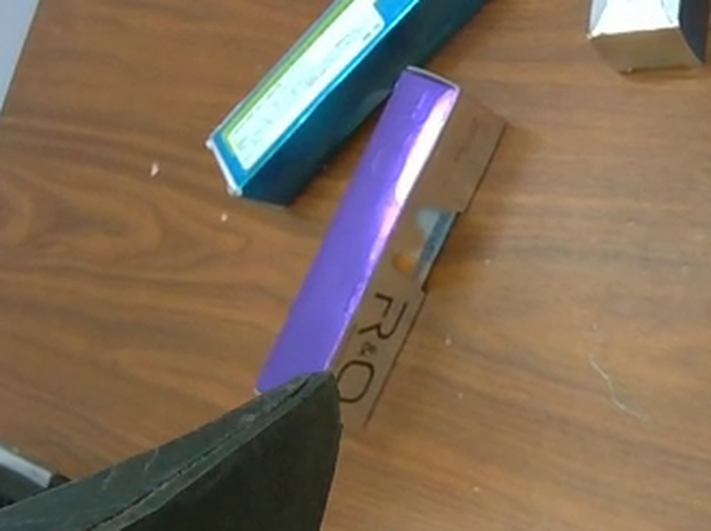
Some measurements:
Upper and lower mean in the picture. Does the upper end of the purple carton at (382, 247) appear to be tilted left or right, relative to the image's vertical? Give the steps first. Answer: Ends: upper (457, 86); lower (307, 412)
Result: right
